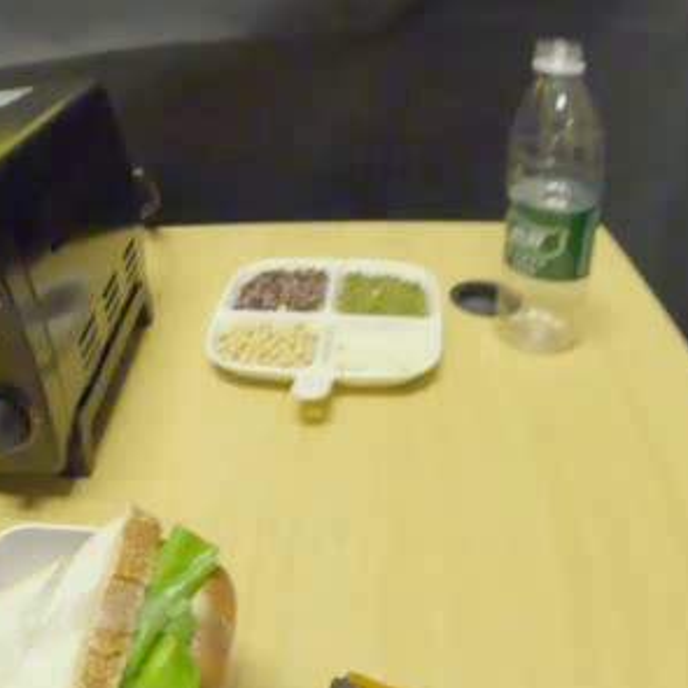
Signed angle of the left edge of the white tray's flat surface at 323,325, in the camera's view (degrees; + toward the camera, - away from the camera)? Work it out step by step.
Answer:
Normal (right, down, forward): (-0.03, -0.77, -0.64)
Result: -4
